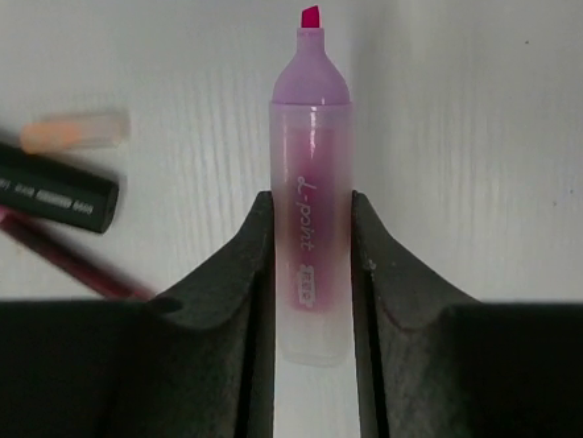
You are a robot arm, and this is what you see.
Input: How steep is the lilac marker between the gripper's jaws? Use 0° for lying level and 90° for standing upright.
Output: 1 degree
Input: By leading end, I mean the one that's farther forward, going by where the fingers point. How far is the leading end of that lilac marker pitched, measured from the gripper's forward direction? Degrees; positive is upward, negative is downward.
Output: 48
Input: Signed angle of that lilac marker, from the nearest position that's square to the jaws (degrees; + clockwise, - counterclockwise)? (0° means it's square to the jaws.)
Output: 0
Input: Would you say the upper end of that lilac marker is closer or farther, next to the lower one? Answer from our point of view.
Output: Closer
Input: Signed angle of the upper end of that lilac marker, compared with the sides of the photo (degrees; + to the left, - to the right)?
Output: 0
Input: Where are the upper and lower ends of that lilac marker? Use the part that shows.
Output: (x=310, y=7) and (x=313, y=365)
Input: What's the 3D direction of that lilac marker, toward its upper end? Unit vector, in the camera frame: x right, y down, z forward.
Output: x=-0.02, y=-0.96, z=-0.29
